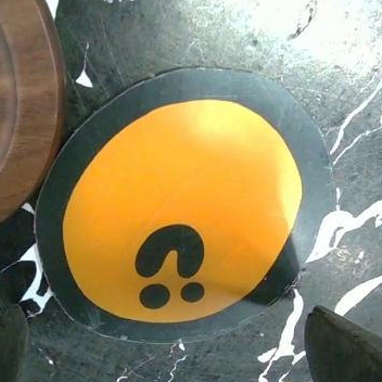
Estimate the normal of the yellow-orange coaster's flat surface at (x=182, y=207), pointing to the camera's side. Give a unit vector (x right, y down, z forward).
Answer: (0.14, 0.37, -0.92)
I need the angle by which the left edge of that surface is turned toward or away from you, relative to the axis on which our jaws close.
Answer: toward me by 6°
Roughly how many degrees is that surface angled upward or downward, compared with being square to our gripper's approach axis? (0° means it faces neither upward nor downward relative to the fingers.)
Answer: upward by 21°
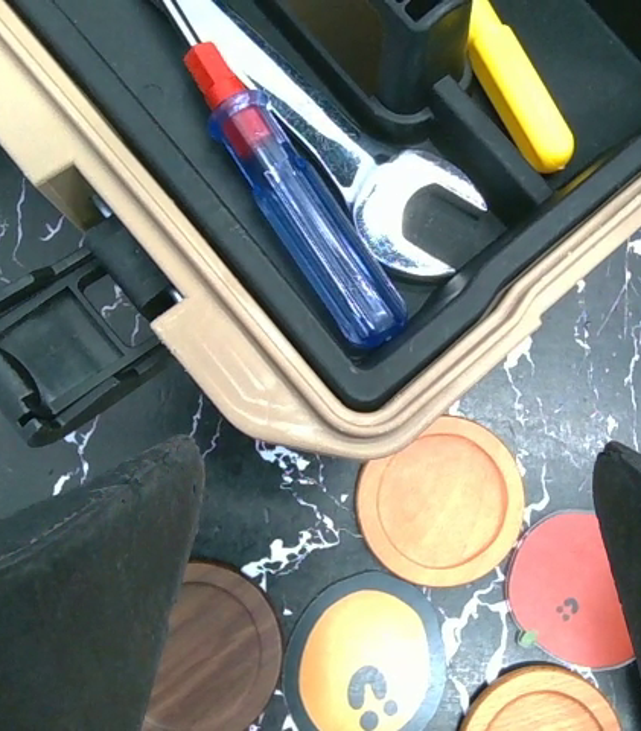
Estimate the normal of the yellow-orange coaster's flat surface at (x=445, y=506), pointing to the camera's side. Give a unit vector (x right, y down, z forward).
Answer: (0.02, -0.18, -0.98)
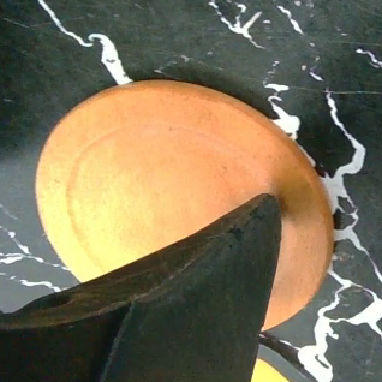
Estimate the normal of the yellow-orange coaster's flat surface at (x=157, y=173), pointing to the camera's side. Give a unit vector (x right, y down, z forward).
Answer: (-0.39, 0.51, -0.77)
